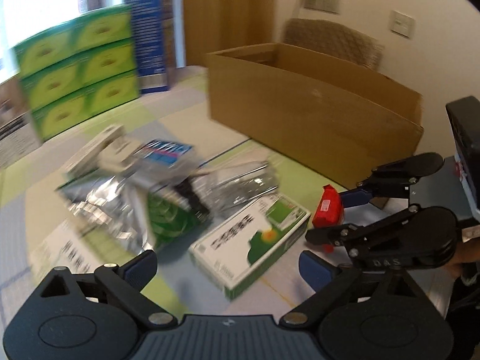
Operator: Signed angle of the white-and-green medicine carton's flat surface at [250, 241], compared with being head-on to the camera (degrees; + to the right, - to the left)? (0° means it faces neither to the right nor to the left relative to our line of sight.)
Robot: 6
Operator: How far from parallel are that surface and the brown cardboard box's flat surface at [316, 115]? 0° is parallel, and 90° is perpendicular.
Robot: 87 deg
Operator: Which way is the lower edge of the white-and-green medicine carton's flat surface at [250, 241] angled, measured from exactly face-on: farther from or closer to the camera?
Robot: closer to the camera
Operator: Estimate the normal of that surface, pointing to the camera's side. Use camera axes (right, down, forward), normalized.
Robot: (0.04, -0.75, -0.66)
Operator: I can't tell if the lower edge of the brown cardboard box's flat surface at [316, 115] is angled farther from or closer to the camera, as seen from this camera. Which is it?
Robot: farther from the camera
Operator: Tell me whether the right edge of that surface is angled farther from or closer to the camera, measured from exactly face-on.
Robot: closer to the camera
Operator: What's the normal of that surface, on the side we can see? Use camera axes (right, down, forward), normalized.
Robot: (-0.65, 0.52, -0.56)
